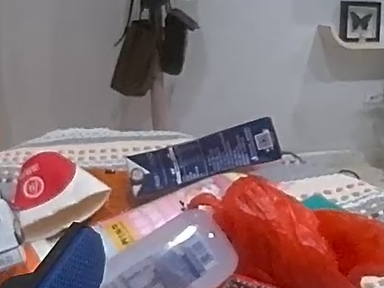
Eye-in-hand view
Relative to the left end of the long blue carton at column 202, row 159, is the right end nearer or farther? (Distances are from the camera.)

Nearer.

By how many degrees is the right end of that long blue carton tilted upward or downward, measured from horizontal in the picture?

18 degrees upward.

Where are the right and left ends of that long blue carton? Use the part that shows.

column 276, row 134 and column 129, row 183

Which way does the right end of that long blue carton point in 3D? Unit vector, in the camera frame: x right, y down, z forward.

[0.94, -0.31, -0.15]

